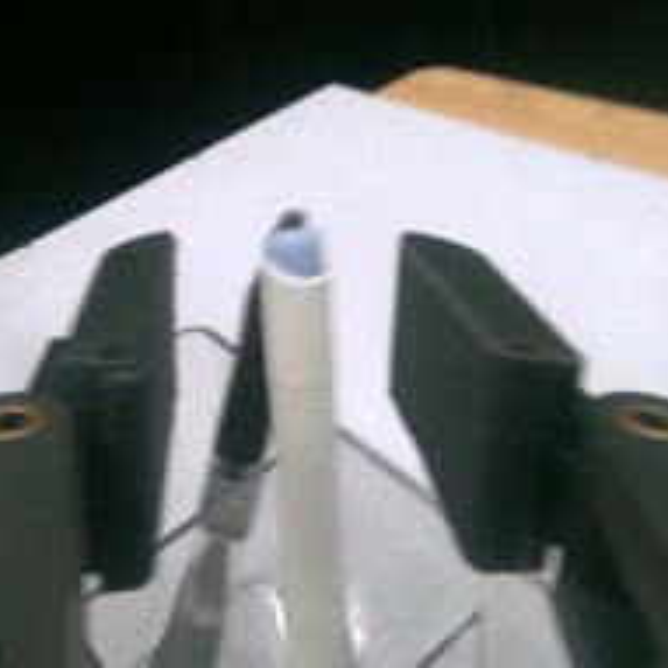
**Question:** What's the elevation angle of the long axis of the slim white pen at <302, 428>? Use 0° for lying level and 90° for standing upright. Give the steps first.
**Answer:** Ends: upper <287, 218>; lower <318, 666>
Axis, lower to upper (right, down, forward): [-0.05, -0.97, -0.25]
Up: [-0.08, -0.76, -0.65]
Result: 64 degrees

